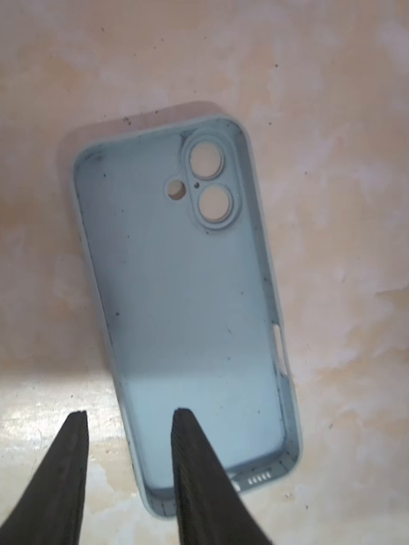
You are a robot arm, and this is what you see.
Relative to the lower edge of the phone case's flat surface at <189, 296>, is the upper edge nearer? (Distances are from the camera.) yes
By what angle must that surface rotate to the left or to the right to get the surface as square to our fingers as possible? turn it to the left by 8 deg
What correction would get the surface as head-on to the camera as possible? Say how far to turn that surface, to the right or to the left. turn it to the left by 19 deg
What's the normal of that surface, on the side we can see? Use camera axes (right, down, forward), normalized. x=0.37, y=0.12, z=-0.92
